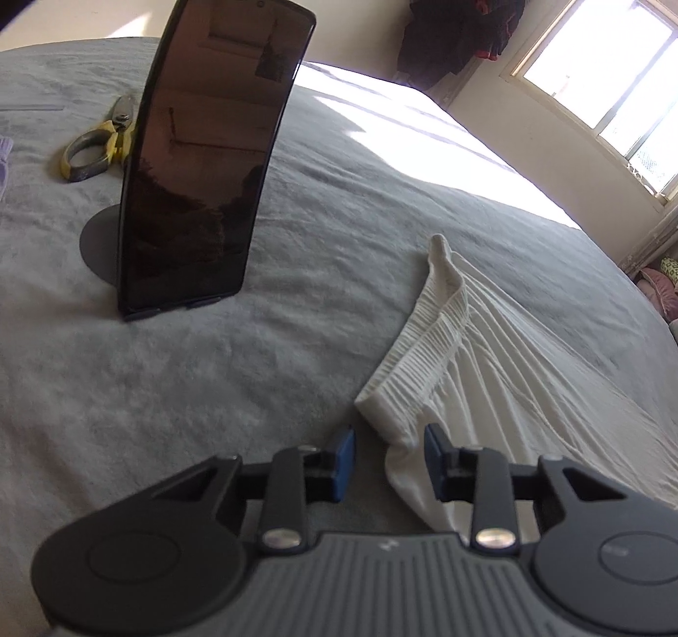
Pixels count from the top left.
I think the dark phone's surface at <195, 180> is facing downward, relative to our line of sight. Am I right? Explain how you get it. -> Normal (right, down, forward): (0.71, 0.45, -0.54)
Result: Yep.
